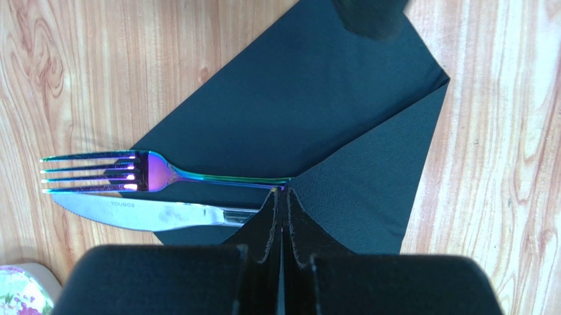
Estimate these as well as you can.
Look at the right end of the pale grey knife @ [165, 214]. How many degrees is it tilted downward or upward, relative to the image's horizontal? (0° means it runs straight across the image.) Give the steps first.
Ends: right [257, 220]; left [49, 207]
Result: down by 4°

